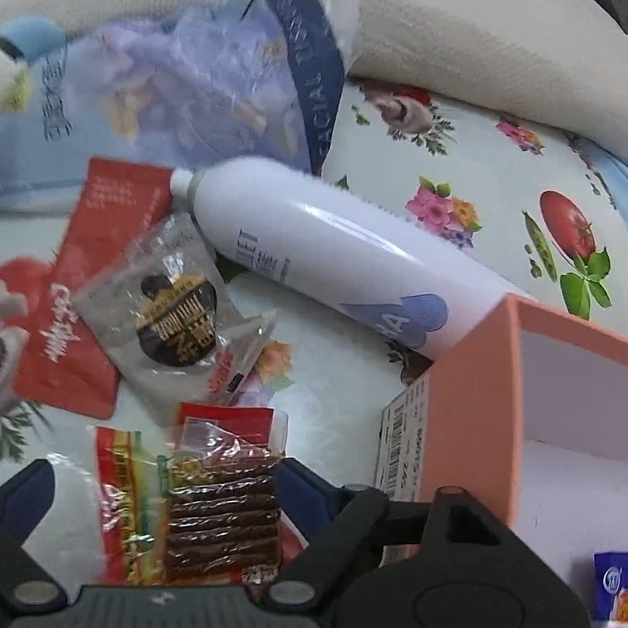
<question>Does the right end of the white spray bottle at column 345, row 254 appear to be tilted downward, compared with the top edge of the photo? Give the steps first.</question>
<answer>Ends: right column 507, row 350; left column 171, row 178
Result: yes</answer>
